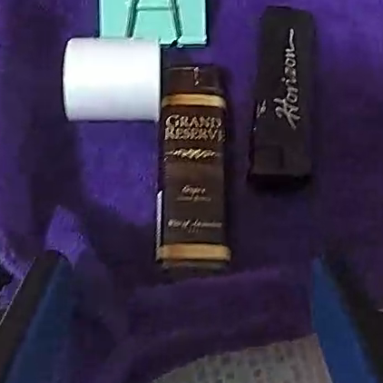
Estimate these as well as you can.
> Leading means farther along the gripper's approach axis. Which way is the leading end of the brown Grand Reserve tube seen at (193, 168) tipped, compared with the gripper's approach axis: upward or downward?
Upward.
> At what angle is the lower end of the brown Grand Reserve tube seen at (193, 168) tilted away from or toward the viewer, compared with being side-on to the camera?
Toward the viewer by 30°.
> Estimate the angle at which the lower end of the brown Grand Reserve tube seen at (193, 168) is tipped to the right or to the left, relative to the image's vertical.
0°.
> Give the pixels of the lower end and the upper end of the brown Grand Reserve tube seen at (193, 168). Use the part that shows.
(193, 272) and (193, 64)
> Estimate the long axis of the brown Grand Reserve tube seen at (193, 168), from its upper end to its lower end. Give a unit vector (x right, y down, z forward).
(-0.01, 0.89, -0.45)
